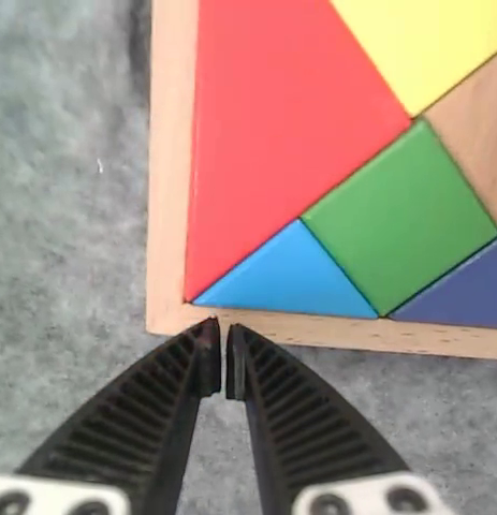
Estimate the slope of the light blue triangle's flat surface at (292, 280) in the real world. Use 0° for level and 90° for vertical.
3 degrees.
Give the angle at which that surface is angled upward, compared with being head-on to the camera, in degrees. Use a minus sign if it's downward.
-22
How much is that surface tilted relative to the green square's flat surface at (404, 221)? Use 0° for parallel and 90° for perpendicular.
2 degrees.
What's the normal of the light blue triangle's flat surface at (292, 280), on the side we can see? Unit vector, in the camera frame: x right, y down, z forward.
(0.02, 0.32, -0.95)
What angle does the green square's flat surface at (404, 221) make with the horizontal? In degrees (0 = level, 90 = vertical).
2 degrees.
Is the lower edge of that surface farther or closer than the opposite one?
Farther.
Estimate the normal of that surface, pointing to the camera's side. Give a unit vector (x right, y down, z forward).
(0.04, 0.30, -0.95)
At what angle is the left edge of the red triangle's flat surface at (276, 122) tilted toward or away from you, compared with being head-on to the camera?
Toward by 4 degrees.
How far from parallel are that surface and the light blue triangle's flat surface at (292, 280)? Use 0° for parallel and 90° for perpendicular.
2 degrees.
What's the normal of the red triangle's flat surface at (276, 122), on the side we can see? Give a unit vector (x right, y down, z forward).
(0.01, 0.30, -0.95)
